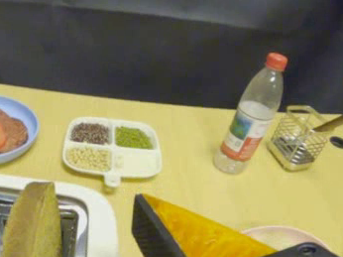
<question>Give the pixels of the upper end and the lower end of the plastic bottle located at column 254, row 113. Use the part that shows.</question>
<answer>column 279, row 53 and column 223, row 171</answer>
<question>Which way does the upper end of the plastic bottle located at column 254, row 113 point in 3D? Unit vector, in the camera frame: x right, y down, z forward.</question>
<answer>[0.31, -0.84, -0.44]</answer>
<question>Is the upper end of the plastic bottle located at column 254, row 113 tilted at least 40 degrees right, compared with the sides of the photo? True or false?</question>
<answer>False</answer>
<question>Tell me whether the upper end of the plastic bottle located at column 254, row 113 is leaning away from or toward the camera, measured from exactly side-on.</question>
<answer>Toward the camera</answer>
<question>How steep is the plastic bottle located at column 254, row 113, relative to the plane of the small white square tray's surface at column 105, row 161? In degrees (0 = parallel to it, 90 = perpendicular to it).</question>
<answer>85 degrees</answer>
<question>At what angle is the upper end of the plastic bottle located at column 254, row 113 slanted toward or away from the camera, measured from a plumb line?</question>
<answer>7 degrees away from the camera</answer>
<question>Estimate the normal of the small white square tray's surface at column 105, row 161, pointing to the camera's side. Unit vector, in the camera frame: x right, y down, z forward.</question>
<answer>[0.28, -0.81, -0.51]</answer>
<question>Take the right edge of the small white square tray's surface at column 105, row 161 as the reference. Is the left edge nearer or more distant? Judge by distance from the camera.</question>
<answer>Nearer</answer>
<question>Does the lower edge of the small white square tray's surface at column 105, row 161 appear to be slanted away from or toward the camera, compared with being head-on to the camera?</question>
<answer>Toward the camera</answer>
